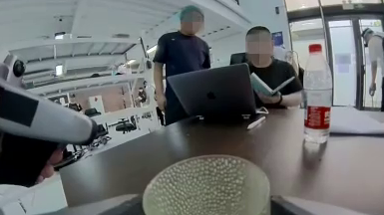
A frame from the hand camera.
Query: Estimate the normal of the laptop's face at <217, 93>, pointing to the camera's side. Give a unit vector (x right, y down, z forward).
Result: (-0.37, 0.69, -0.62)
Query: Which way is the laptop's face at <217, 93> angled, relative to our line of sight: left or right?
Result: left
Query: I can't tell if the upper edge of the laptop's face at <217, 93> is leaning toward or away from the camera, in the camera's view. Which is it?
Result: toward
